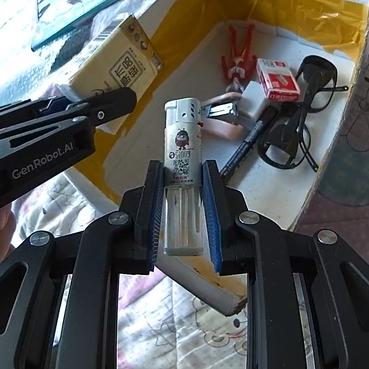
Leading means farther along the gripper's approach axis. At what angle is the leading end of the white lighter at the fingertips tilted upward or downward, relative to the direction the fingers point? Upward by 44 deg
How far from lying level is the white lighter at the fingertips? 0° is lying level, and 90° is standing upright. 3 deg
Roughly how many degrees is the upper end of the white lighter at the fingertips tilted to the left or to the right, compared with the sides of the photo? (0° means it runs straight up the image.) 0 deg
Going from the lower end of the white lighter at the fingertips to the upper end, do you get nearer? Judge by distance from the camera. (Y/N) N
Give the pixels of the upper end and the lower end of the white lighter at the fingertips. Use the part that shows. (183, 97) and (182, 255)
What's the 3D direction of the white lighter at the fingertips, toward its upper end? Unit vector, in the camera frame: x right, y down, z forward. x=0.00, y=-0.97, z=0.23
